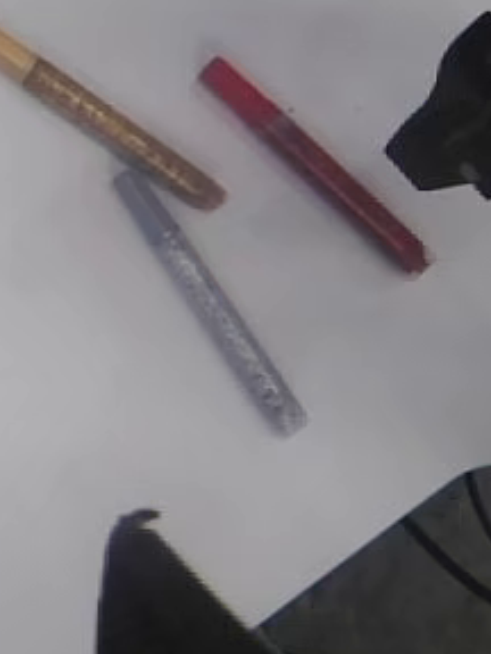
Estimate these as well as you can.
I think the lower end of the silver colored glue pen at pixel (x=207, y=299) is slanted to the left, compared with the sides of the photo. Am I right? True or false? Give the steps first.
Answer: Ends: lower (x=296, y=431); upper (x=121, y=171)
Result: false
